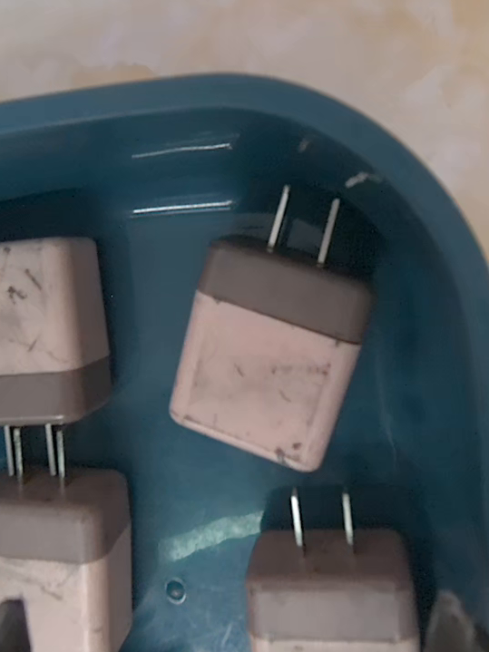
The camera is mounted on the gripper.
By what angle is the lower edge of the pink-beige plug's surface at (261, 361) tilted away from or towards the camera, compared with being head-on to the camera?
11° away
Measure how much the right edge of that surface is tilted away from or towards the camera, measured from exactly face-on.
10° towards
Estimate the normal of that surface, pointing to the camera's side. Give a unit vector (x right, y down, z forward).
[-0.19, 0.14, -0.97]
